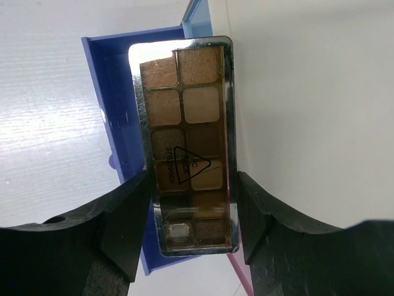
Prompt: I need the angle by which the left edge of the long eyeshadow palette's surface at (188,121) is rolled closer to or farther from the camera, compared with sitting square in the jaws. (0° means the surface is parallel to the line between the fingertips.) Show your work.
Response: Normal (right, down, forward): [-0.04, 0.30, -0.95]
Line between the fingertips: [1.00, 0.00, -0.03]
Result: 1 deg farther from the camera

